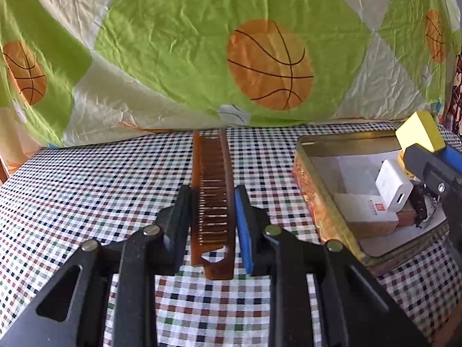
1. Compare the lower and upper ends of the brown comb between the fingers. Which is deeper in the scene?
Upper.
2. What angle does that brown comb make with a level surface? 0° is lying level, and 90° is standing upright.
25 degrees.
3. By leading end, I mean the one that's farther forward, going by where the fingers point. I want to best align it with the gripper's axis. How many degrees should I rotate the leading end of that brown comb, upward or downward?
Turn it 38 degrees down.
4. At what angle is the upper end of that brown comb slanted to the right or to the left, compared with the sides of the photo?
0 degrees.
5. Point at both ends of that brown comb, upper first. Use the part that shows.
column 212, row 130 and column 211, row 280
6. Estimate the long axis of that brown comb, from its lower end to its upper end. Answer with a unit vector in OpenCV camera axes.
x=-0.05, y=-0.89, z=0.46
